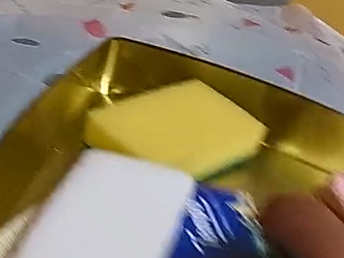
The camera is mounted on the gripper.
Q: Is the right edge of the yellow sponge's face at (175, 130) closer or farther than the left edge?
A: Farther.
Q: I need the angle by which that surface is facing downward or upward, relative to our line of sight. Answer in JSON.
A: {"direction": "up", "degrees": 53}
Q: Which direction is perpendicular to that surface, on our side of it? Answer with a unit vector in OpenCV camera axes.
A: x=0.23, y=-0.77, z=-0.59
